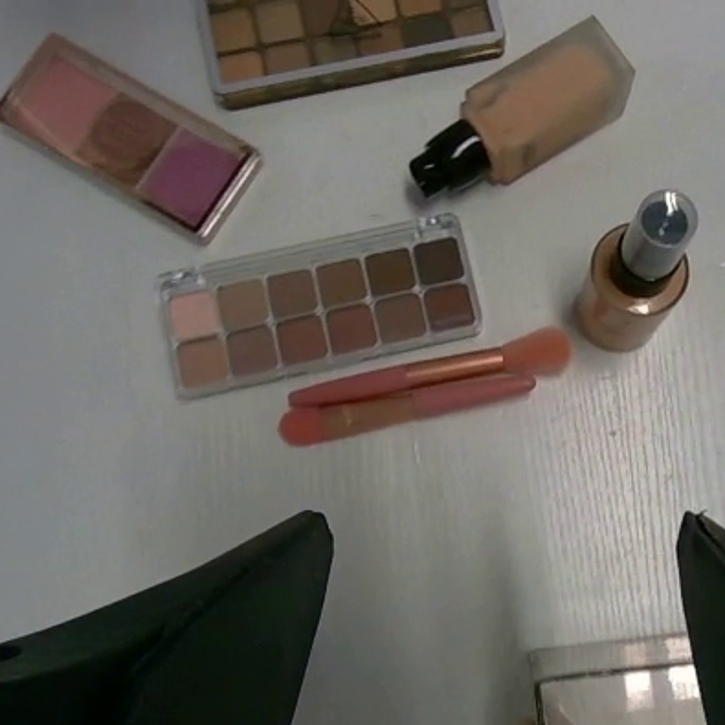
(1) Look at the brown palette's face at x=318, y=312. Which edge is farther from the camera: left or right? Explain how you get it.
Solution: Normal (right, down, forward): x=-0.19, y=-0.24, z=-0.95
Result: The left edge
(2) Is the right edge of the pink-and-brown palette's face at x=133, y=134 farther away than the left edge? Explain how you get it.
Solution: Normal (right, down, forward): x=-0.18, y=-0.25, z=-0.95
Result: No
